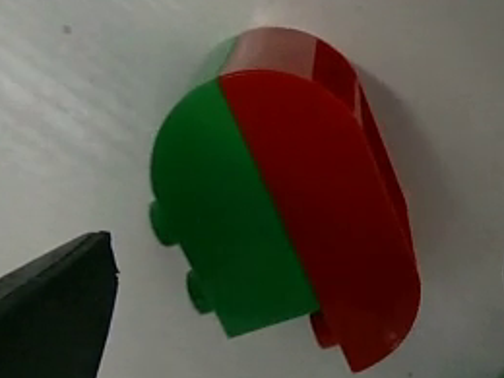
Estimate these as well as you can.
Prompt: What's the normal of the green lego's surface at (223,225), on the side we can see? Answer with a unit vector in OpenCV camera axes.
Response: [-0.13, 0.42, -0.90]

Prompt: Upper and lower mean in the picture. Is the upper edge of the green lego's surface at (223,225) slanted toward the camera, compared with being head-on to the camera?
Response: yes

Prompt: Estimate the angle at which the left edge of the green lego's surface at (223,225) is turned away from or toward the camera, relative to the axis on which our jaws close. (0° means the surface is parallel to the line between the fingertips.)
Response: 1 degree away

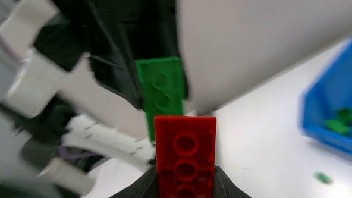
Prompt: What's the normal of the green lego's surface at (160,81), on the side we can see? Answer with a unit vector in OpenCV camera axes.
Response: [0.17, 0.01, -0.99]

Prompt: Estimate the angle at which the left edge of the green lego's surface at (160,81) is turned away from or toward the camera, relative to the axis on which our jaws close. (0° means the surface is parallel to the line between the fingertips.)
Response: 15 degrees toward

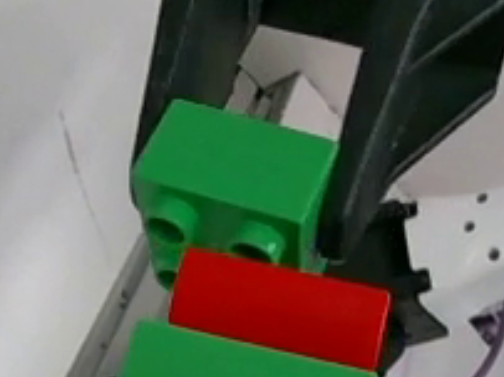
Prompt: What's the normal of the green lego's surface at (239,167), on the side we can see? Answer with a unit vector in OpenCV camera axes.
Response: [0.00, -0.60, -0.80]

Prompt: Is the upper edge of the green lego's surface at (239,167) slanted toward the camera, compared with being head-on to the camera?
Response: no

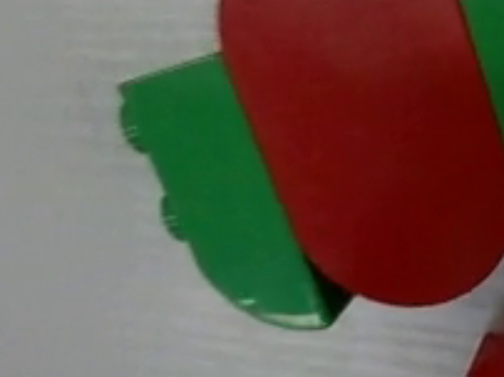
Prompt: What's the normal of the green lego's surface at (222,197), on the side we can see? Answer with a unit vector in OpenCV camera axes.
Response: [-0.41, 0.27, -0.87]

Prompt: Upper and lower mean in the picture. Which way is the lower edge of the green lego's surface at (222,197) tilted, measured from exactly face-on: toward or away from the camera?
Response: away

